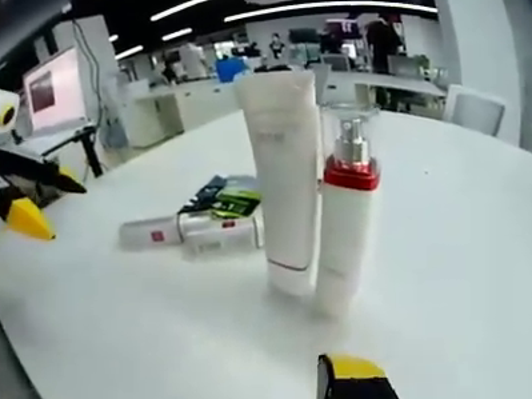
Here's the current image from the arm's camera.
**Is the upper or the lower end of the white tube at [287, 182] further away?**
the lower end

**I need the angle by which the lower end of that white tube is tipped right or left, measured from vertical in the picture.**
right by 5°

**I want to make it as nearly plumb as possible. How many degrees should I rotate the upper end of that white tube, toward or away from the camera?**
turn it toward the camera by 4°

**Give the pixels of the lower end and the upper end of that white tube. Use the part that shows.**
[289, 294] and [270, 72]

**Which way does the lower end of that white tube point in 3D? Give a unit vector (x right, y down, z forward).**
x=0.09, y=0.91, z=0.40

